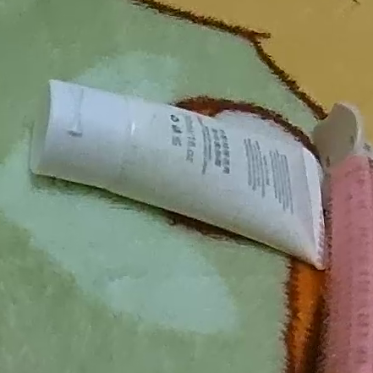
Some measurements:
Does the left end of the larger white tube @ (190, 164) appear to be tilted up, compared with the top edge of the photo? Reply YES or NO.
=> YES
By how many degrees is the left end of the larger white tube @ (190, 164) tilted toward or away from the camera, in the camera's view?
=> Toward by 28 deg
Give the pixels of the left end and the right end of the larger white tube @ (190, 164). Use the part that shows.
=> (35, 123) and (337, 222)
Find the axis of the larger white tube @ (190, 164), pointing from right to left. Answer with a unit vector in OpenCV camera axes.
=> [-0.87, -0.24, -0.44]
